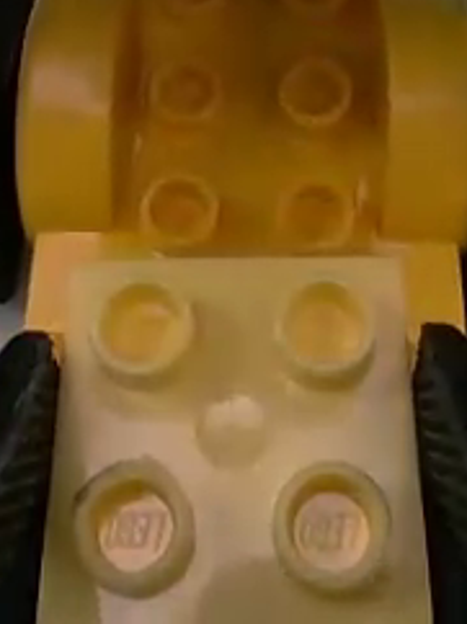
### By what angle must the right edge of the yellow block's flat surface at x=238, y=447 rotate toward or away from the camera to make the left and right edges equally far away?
Turn it away from the camera by 2 degrees

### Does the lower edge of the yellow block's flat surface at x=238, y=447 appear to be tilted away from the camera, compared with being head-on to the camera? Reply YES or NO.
NO

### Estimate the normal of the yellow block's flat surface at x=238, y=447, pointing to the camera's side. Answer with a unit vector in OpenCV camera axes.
(-0.04, -0.28, -0.96)

